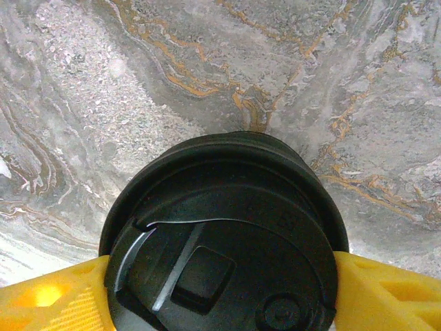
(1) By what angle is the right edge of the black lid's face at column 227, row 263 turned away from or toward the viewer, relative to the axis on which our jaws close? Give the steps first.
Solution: Normal (right, down, forward): [-0.01, 0.21, -0.98]
Line between the fingertips: [1.00, -0.02, -0.01]
Result: 0°
